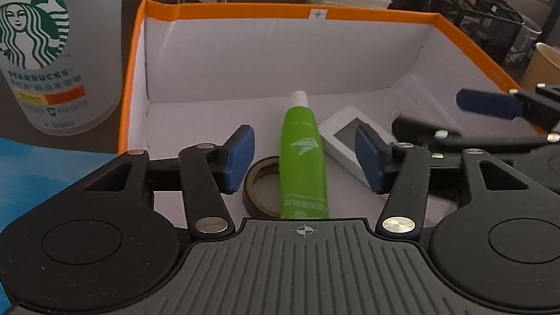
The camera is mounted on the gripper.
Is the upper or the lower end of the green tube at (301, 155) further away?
Upper.
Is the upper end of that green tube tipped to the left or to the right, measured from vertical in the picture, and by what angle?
Left by 1°.
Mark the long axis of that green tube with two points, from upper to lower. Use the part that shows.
(300, 91) and (302, 219)
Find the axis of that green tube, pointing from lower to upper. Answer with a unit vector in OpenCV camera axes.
x=0.04, y=-0.79, z=0.61
